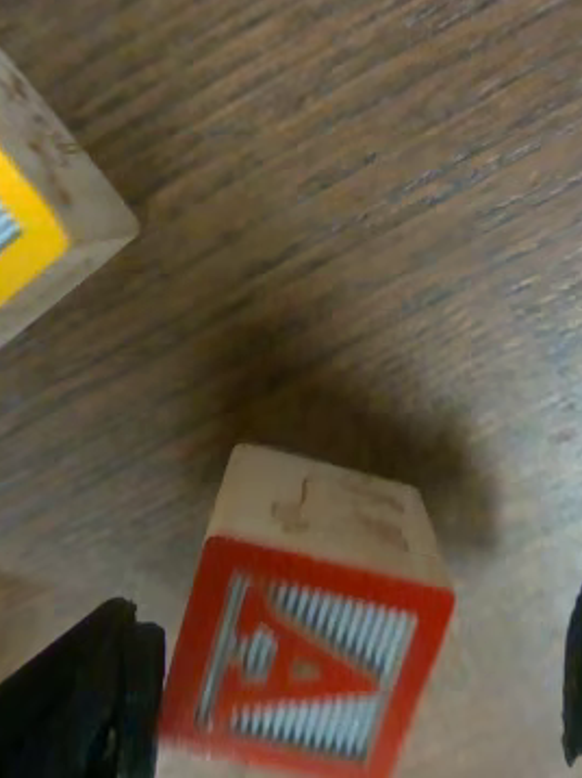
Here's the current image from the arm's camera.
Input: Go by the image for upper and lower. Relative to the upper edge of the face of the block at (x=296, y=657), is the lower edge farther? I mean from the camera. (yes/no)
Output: yes
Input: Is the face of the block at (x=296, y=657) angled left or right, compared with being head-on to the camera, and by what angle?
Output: 0°
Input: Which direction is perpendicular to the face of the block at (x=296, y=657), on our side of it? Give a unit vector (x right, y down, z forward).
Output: [-0.02, 0.27, -0.96]
